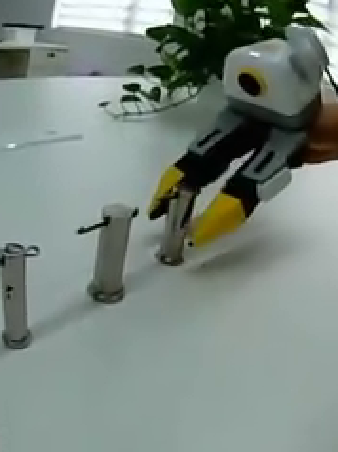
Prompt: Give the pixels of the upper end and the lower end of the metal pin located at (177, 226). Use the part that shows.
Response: (186, 187) and (168, 264)

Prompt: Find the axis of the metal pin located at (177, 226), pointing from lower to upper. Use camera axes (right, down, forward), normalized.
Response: x=0.21, y=-0.93, z=-0.31

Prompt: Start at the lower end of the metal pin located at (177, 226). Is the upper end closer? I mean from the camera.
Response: Yes

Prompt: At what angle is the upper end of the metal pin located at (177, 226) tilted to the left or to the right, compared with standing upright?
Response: 0 deg

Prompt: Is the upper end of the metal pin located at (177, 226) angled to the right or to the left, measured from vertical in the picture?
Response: Right

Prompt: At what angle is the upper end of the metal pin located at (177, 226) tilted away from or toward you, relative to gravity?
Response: Away by 8 deg

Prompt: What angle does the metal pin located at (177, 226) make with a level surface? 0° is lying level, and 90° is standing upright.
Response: 82 deg

